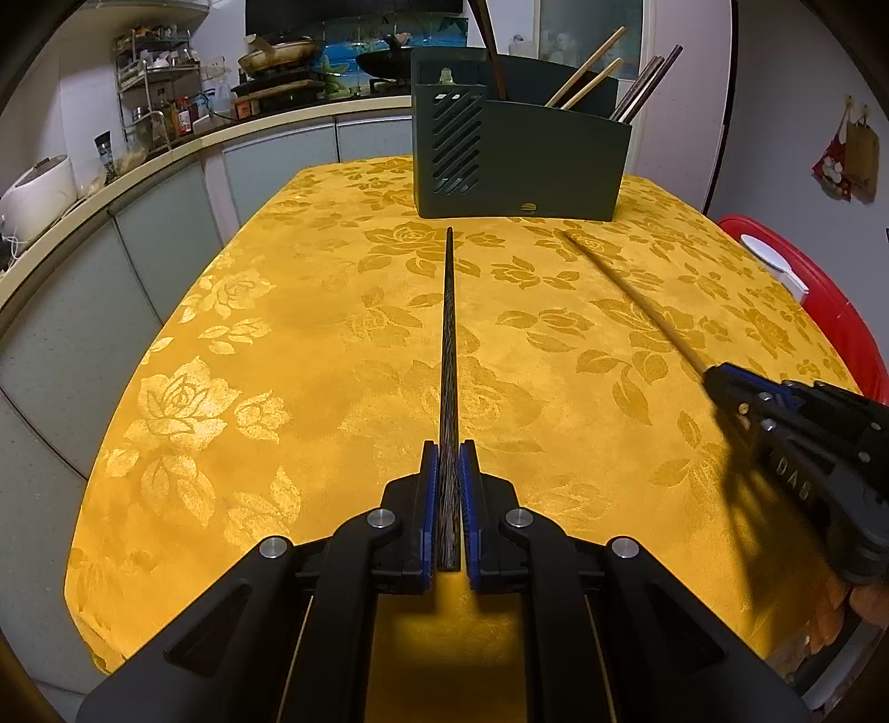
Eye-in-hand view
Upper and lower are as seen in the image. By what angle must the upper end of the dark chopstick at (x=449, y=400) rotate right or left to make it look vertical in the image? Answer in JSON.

{"turn": "none", "degrees": 0}

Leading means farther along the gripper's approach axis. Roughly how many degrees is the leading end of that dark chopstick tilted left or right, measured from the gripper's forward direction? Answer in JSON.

{"direction": "right", "degrees": 1}

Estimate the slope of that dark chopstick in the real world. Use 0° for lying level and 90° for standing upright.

2°

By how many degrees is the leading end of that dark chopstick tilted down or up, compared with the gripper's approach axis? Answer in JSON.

{"direction": "up", "degrees": 30}

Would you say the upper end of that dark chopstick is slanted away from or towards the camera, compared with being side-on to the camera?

Away

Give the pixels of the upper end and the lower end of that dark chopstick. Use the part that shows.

(x=448, y=227) and (x=449, y=572)

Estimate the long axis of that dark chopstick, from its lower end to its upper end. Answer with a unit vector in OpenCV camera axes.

(0.01, -0.70, 0.72)

